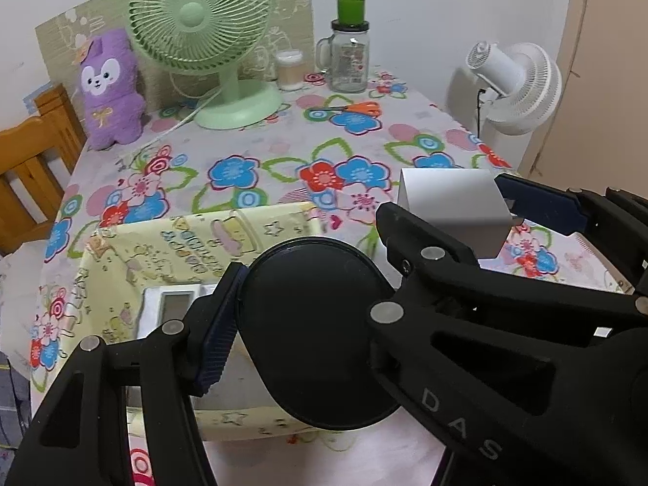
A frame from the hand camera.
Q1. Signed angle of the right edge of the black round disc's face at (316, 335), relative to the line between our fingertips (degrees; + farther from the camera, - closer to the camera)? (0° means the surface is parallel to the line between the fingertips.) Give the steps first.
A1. Normal (right, down, forward): (0.01, -0.45, -0.89)
Line between the fingertips: (1.00, 0.00, 0.02)
Result: 0

